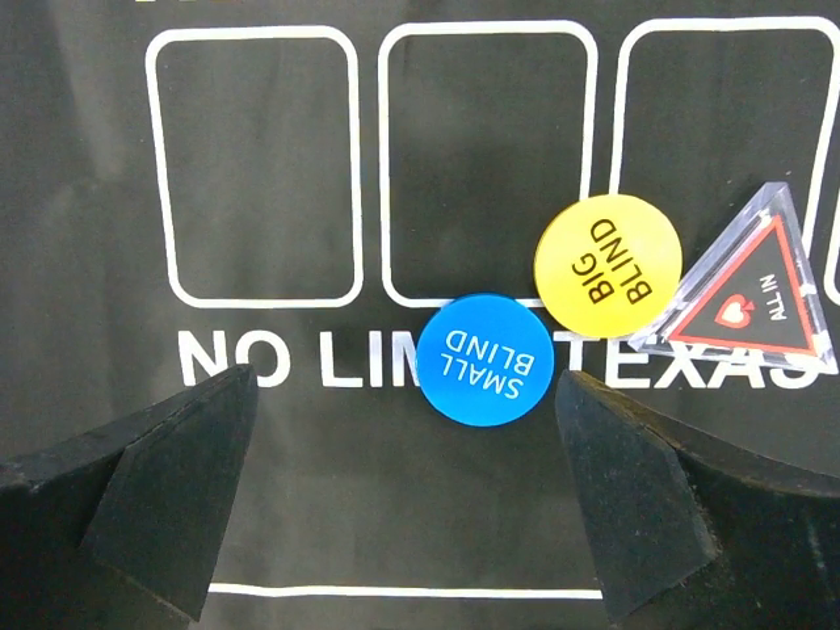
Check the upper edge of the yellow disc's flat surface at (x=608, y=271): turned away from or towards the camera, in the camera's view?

Towards

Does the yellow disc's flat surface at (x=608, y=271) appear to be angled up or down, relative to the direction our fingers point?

Up

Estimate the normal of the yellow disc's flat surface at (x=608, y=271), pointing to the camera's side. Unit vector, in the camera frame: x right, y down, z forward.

x=-0.05, y=0.22, z=-0.97

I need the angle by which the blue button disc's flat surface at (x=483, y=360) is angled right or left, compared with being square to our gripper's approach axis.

Left by 2°

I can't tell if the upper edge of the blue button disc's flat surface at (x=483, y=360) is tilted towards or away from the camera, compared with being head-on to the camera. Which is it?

Towards

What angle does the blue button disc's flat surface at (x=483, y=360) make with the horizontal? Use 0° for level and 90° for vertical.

1°

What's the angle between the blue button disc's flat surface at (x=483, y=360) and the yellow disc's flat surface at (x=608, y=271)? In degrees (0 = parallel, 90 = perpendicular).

2°

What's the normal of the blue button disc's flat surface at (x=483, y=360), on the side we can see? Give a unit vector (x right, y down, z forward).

x=-0.02, y=0.23, z=-0.97

